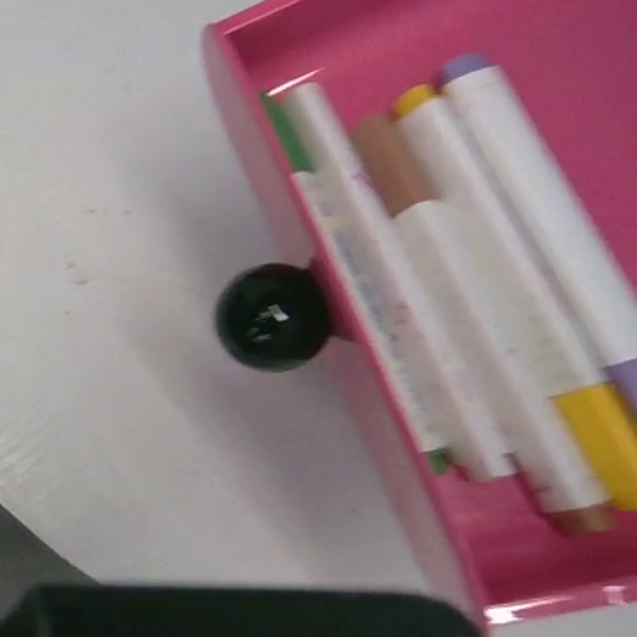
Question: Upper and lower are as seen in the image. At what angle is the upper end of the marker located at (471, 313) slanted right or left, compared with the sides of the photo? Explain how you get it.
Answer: Ends: upper (370, 117); lower (587, 534)
Result: left by 27°

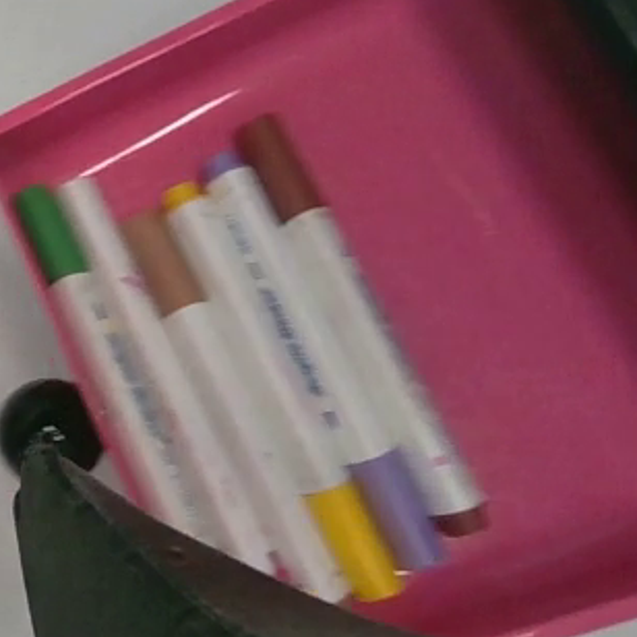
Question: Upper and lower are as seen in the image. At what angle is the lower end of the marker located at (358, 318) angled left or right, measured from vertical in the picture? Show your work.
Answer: Ends: lower (473, 532); upper (251, 122)
Result: right by 28°

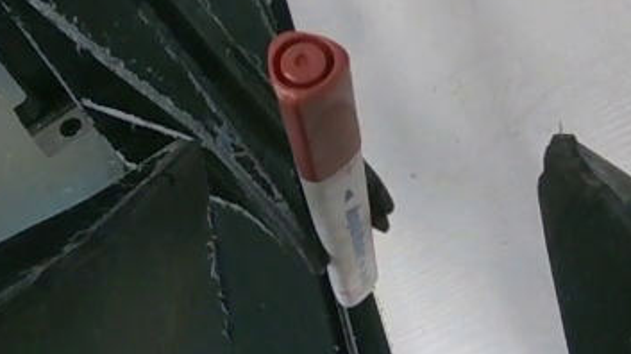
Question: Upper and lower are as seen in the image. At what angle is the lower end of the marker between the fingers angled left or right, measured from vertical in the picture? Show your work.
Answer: Ends: lower (362, 304); upper (299, 29)
Result: right by 13°

